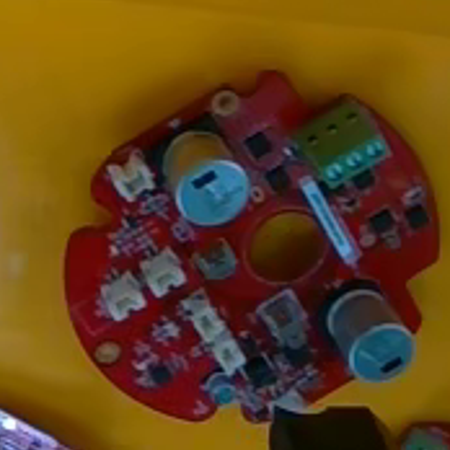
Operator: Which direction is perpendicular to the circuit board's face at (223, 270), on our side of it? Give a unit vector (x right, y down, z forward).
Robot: (0.28, 0.51, -0.81)
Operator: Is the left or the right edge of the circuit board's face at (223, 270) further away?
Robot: Right.
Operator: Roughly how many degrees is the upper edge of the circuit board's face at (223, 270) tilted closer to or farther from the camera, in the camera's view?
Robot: Closer by 35 degrees.
